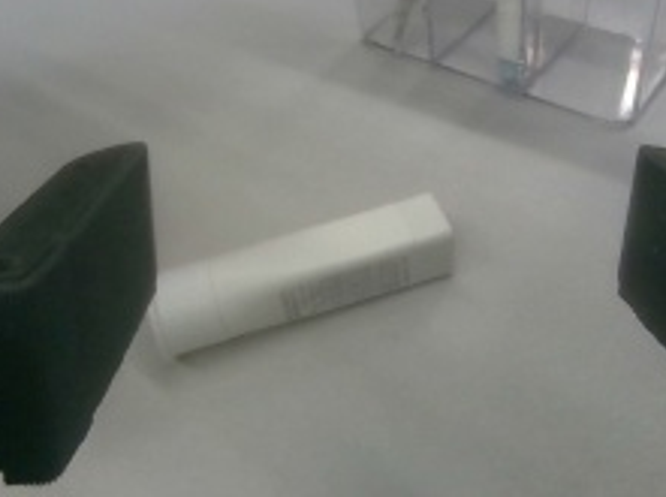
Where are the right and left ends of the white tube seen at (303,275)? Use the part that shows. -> (450,231) and (150,320)
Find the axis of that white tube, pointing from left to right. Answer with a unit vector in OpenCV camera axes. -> (0.95, -0.28, 0.12)
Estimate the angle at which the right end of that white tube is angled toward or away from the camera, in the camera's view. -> Away by 4 degrees.
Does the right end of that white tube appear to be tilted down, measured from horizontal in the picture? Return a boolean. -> False
